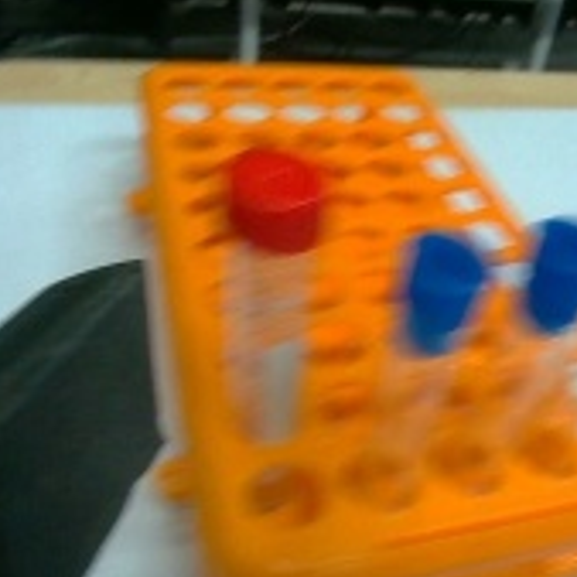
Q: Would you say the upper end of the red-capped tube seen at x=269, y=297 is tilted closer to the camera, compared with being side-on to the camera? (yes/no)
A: Yes
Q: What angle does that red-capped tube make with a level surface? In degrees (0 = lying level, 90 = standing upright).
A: 86°
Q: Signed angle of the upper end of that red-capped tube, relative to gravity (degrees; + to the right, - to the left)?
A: -1
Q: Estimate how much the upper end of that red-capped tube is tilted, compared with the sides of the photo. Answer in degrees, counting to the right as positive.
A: 3
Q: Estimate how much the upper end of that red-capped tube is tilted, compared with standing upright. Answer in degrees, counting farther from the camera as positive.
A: -4
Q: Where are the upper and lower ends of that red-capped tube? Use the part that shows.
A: x=277, y=153 and x=262, y=442
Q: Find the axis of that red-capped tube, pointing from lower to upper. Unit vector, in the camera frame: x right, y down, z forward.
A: x=0.05, y=-0.71, z=-0.70
